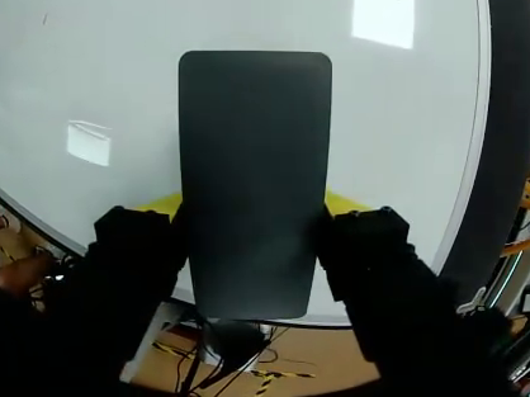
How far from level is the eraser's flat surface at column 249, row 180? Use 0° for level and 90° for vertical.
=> 7°
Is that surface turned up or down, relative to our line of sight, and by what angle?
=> 20° down
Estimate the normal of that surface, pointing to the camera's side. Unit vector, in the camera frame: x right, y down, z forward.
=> x=0.05, y=0.41, z=-0.91
